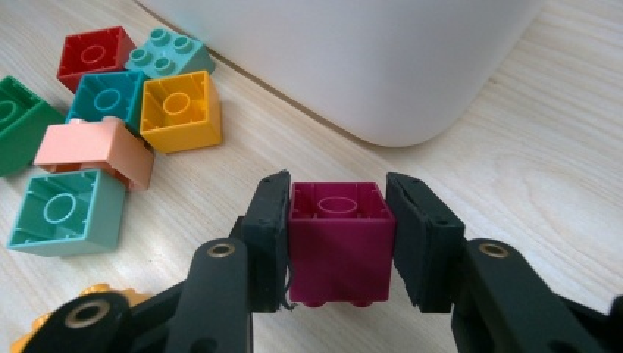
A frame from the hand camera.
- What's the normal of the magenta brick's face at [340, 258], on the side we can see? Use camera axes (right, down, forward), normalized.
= x=0.01, y=0.24, z=-0.97
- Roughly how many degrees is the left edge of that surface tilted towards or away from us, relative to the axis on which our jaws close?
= 0 deg
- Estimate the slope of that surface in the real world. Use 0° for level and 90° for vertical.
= 40 deg
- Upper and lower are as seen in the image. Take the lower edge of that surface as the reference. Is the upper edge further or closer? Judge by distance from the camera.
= closer
